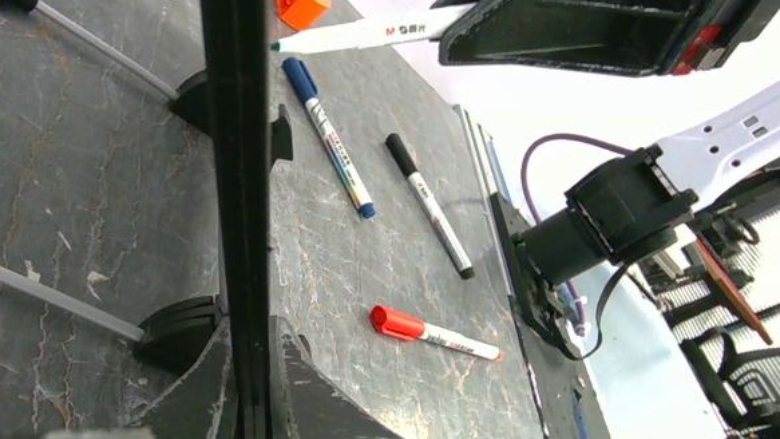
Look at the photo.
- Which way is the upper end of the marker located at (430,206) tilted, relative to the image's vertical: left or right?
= left
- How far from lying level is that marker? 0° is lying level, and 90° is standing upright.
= 0 degrees
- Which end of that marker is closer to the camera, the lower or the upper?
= lower
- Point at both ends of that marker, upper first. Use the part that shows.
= (389,135) and (471,278)
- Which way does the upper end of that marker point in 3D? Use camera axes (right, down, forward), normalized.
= x=-0.45, y=-0.84, z=0.30
